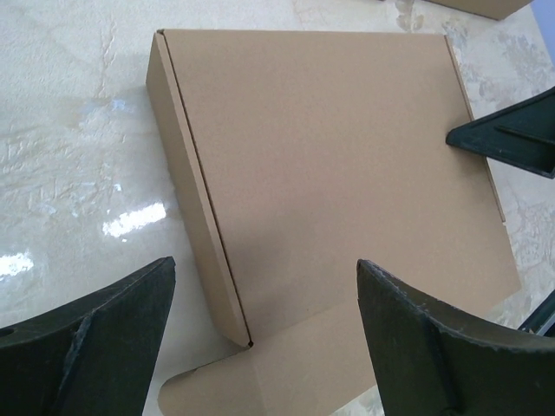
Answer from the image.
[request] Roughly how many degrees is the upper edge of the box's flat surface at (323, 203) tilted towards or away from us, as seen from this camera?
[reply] 11 deg away.
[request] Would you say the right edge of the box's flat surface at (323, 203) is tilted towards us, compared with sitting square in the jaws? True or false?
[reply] False.
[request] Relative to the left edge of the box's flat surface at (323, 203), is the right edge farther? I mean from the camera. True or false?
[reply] True.
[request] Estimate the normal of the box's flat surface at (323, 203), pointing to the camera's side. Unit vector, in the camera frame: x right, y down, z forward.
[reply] x=0.42, y=-0.15, z=-0.90
